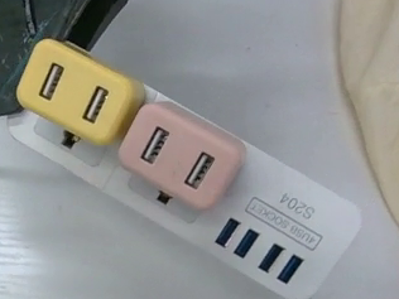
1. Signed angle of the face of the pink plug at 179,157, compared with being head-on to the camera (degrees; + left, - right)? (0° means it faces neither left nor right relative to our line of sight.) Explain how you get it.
Normal (right, down, forward): x=-0.07, y=0.03, z=-1.00
Result: 6
